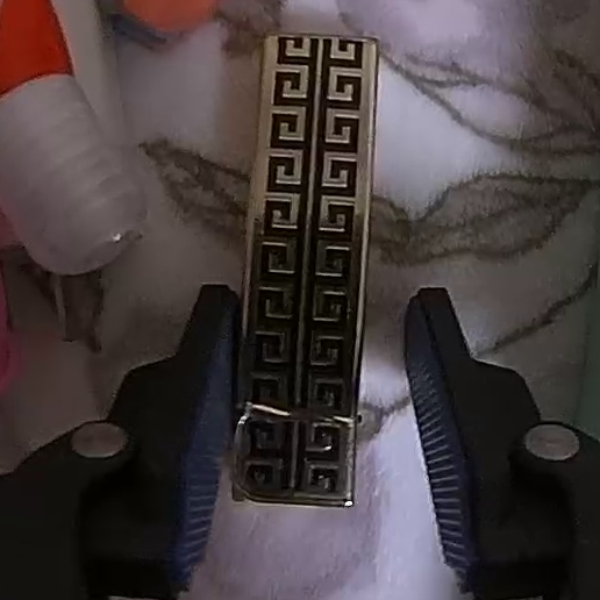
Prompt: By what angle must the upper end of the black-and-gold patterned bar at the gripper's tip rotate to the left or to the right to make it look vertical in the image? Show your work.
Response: Ends: upper column 318, row 33; lower column 292, row 505
Result: turn it left by 3°

